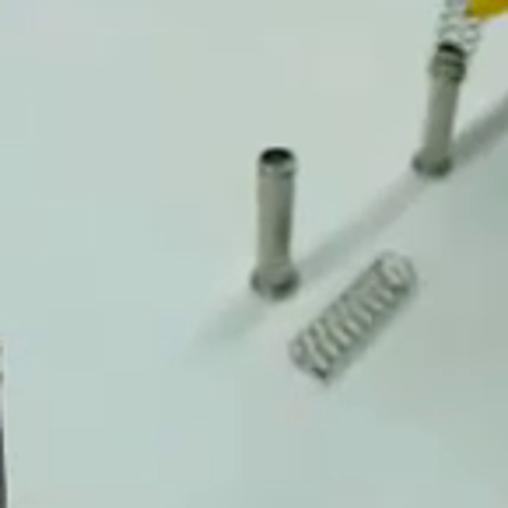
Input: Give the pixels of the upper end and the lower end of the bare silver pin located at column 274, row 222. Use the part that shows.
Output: column 276, row 148 and column 273, row 296
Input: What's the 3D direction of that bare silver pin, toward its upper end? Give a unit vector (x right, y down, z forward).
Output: x=0.00, y=-0.68, z=-0.74
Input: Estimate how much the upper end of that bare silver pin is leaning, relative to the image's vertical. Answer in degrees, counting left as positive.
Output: -1
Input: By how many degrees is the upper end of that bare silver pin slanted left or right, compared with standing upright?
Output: 0°.
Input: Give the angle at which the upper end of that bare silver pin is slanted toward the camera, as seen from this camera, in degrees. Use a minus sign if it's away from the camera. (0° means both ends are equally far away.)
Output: 46
